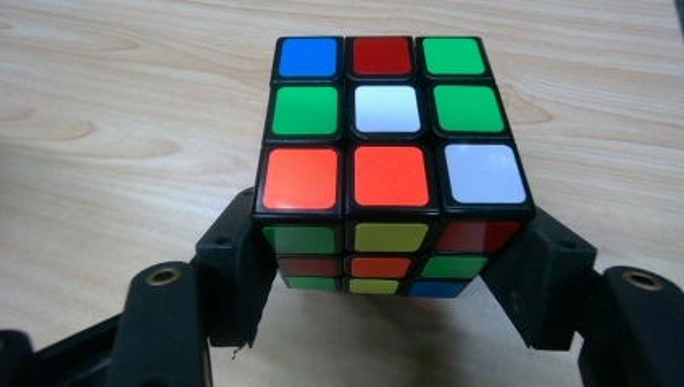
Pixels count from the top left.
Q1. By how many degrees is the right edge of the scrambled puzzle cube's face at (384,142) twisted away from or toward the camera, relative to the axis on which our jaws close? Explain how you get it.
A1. Normal (right, down, forward): (-0.02, -0.46, -0.89)
Line between the fingertips: (1.00, 0.01, 0.01)
Result: Toward by 2 degrees.

